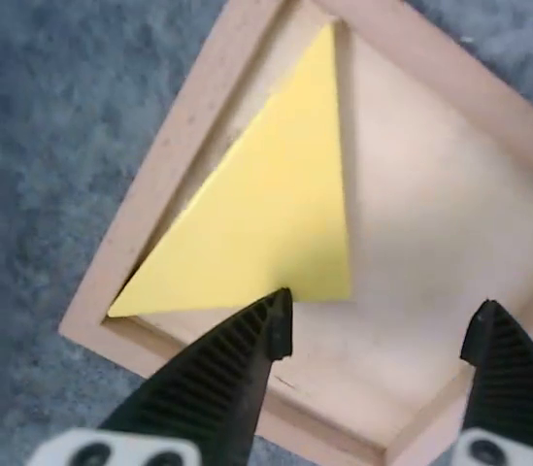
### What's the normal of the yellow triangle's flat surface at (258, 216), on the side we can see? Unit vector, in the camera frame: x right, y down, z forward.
[-0.13, 0.35, -0.93]

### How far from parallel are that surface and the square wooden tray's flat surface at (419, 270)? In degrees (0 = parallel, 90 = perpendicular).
1 degree

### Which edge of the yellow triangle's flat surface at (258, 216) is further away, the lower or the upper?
lower

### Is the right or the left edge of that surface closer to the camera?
right

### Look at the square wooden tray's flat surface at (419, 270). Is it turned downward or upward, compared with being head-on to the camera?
down

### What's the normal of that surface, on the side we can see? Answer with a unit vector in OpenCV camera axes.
[-0.11, 0.37, -0.92]

